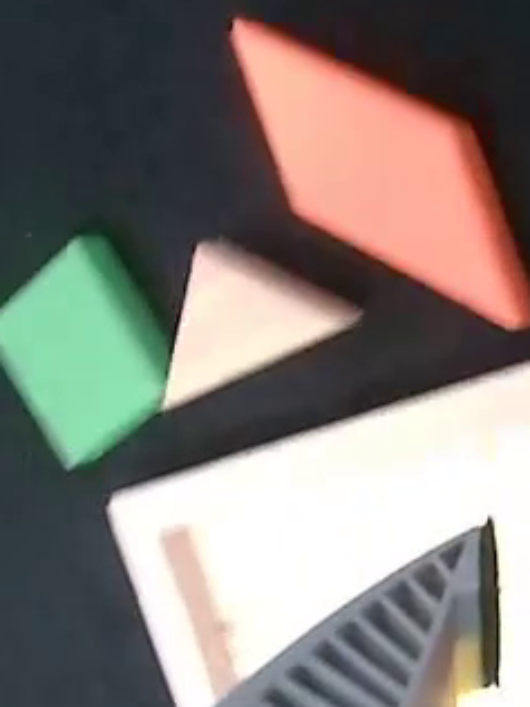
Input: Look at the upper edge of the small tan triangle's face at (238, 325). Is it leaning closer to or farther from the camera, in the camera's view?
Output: closer to the camera
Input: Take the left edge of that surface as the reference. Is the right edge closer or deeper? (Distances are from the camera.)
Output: closer
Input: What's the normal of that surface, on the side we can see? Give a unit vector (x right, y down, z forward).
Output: [-0.60, 0.16, -0.78]
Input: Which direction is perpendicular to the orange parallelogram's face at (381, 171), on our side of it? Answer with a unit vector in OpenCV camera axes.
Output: [-0.61, 0.18, -0.78]
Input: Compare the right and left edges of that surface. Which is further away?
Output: the left edge
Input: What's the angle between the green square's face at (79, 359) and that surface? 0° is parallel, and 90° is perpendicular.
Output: 1 deg
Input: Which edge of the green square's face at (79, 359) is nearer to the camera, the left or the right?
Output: the right edge
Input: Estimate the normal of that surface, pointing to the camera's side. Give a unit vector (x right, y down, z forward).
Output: [-0.59, 0.20, -0.78]
